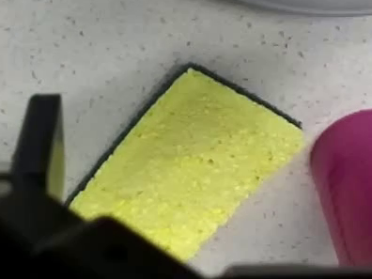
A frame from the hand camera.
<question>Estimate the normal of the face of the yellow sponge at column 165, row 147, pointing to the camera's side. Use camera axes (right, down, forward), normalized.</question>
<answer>x=0.13, y=0.64, z=-0.76</answer>
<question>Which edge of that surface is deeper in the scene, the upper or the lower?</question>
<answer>the lower edge</answer>
